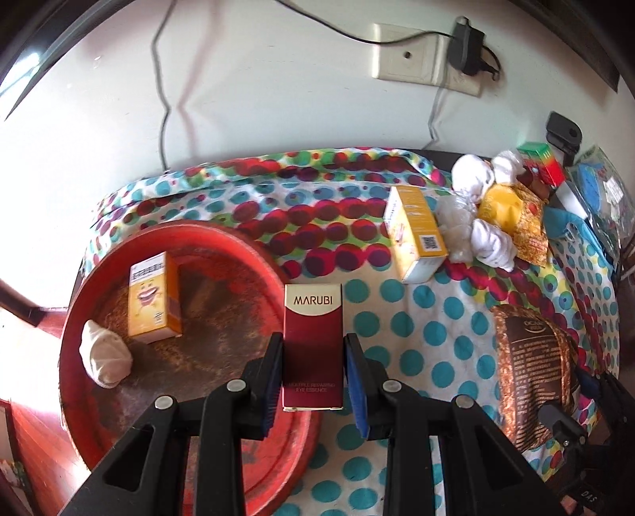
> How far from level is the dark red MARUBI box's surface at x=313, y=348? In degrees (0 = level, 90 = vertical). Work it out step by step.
Normal (right, down, forward): [-0.06, -0.44, -0.89]
Up: [-0.04, -0.52, -0.85]
Result: 5°
